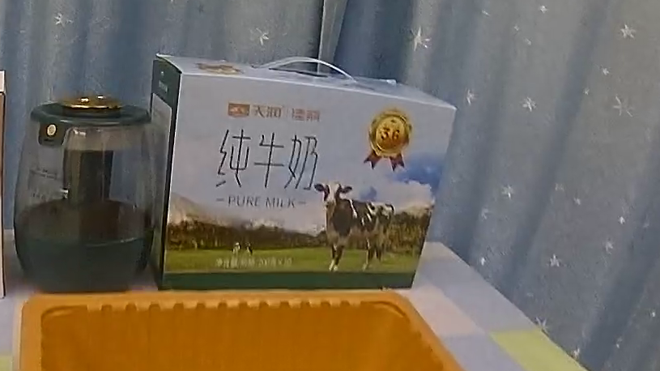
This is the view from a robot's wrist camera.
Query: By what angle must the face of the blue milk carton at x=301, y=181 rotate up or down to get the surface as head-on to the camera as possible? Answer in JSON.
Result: {"turn": "up", "degrees": 18}
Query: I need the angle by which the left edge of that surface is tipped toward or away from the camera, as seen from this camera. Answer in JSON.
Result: {"direction": "toward", "degrees": 24}
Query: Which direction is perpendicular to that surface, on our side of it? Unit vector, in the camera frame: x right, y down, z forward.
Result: (0.42, 0.30, -0.86)
